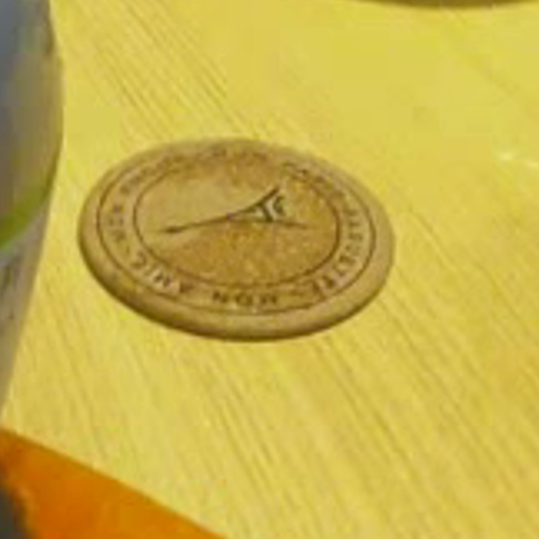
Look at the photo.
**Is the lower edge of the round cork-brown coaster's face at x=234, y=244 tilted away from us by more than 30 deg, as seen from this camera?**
no

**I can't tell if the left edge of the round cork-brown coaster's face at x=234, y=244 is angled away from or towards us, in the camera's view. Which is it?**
towards

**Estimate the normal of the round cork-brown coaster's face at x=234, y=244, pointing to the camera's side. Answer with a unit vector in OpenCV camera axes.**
(0.20, -0.69, -0.69)

